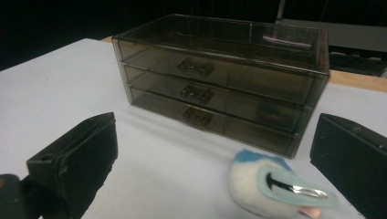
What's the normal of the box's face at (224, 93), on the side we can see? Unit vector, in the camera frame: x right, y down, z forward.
x=-0.47, y=0.53, z=-0.70

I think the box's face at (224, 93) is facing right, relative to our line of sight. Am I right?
No

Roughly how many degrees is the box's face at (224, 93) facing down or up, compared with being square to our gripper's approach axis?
19 degrees down

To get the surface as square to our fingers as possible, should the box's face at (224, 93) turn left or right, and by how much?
Turn it 30 degrees right

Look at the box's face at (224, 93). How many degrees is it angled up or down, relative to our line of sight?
30 degrees down

